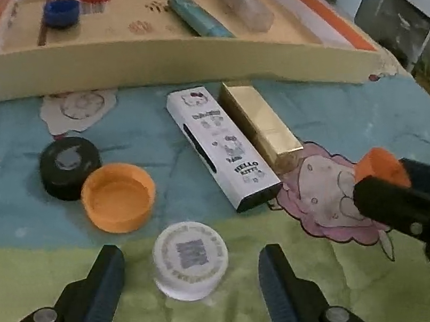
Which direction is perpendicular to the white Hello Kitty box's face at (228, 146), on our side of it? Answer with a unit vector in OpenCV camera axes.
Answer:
(0.20, -0.64, -0.74)
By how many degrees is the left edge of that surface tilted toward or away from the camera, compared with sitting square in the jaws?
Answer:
toward by 8°
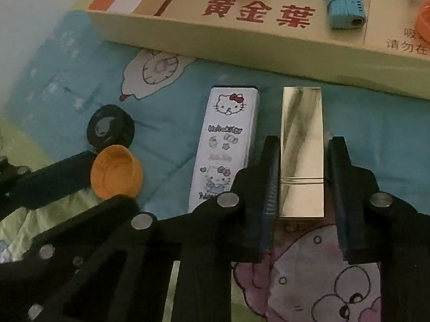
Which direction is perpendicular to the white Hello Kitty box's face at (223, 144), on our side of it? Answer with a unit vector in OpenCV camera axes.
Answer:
(-0.34, -0.32, -0.88)
